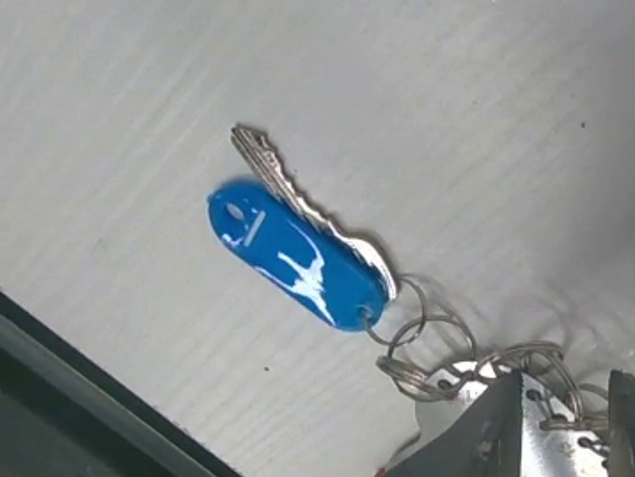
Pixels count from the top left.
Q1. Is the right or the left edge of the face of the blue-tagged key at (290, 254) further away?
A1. Left.

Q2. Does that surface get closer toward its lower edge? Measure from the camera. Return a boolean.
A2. False

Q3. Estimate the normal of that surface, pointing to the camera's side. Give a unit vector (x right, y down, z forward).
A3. x=-0.46, y=0.42, z=-0.78

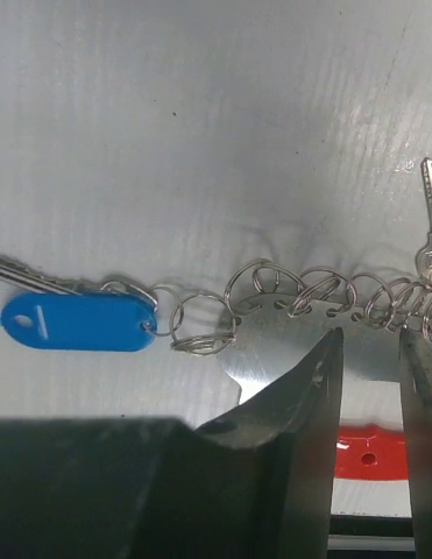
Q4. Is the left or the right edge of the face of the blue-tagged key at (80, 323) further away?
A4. Left.

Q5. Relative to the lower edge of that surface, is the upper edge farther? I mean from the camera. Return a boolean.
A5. False

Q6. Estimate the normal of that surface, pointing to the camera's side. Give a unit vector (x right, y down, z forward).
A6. x=-0.13, y=0.37, z=-0.92

